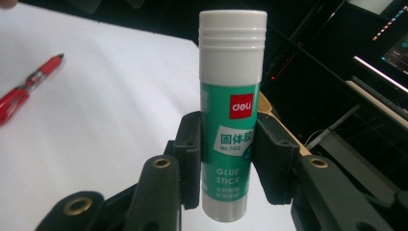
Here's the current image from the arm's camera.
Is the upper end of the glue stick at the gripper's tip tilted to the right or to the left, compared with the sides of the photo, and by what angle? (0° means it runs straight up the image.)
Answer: Right by 2 degrees
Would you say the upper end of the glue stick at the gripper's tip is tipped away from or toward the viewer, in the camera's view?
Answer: Toward
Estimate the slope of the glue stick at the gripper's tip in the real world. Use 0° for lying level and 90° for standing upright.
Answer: 57 degrees
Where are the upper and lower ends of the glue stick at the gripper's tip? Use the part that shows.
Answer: (231, 10) and (224, 222)
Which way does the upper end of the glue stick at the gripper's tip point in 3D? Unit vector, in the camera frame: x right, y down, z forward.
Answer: x=-0.01, y=-0.93, z=-0.37
